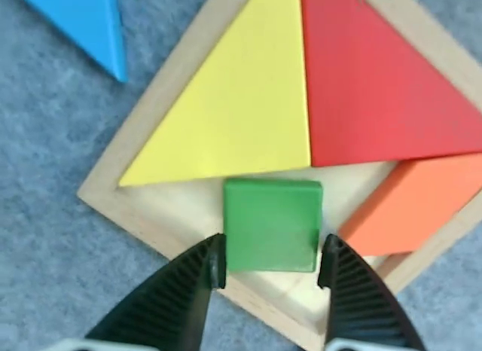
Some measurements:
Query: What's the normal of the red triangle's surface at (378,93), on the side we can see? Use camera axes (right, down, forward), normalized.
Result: [-0.03, 0.27, -0.96]
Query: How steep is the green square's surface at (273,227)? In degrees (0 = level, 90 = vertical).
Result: 1°
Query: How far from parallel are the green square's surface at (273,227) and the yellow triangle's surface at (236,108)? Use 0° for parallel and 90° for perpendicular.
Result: 1°
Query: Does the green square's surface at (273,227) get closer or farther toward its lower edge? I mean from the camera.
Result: Farther
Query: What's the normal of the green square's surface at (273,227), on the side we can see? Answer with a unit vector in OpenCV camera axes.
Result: [-0.04, 0.29, -0.96]
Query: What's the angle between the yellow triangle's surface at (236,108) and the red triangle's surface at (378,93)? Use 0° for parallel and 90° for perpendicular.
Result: 0°
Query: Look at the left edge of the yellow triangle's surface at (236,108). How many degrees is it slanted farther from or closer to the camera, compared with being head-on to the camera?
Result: Farther by 3°
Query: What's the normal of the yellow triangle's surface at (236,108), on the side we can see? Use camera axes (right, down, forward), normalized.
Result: [-0.03, 0.27, -0.96]
